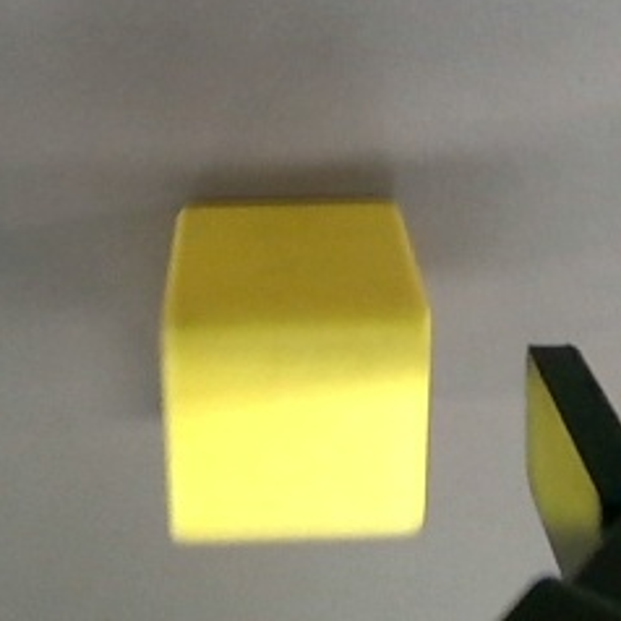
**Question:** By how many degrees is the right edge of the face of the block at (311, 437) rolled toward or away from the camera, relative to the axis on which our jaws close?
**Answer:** 1° away.

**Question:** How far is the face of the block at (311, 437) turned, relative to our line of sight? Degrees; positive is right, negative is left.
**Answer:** 3

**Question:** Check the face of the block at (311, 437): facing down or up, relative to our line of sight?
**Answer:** Down.

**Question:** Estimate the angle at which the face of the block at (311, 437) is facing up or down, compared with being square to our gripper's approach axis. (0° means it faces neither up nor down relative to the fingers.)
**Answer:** 5° down.

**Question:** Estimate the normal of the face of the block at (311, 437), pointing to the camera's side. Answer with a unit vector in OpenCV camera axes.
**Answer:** (0.04, 0.49, -0.87)

